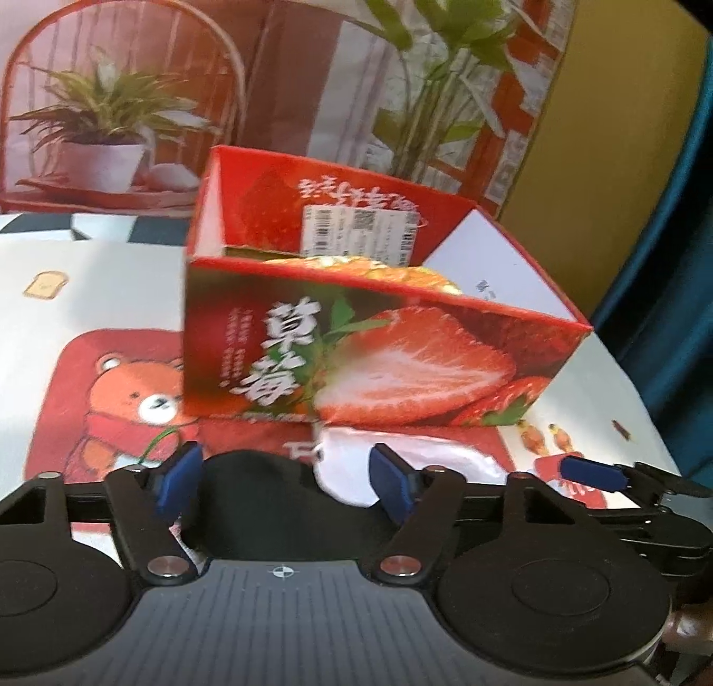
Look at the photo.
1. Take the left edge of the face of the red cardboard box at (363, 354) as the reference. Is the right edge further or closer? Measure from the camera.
Further.
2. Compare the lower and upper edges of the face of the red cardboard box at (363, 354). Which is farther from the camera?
Lower.
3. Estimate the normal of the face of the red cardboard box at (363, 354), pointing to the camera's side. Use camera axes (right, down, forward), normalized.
(0.21, 0.68, -0.71)
